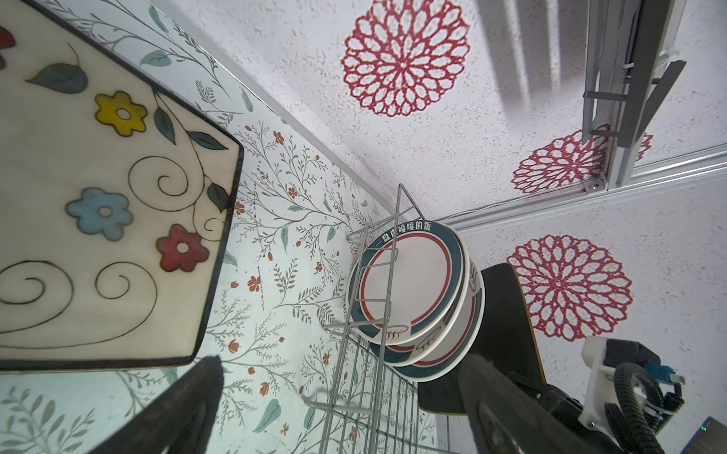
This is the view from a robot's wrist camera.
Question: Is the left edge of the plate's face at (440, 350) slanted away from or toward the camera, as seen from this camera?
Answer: away from the camera

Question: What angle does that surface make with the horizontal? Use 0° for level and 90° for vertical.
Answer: 69°

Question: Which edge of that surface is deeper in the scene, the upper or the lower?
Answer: the upper edge

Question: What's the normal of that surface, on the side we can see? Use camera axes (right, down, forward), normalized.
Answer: [-0.77, -0.58, -0.26]

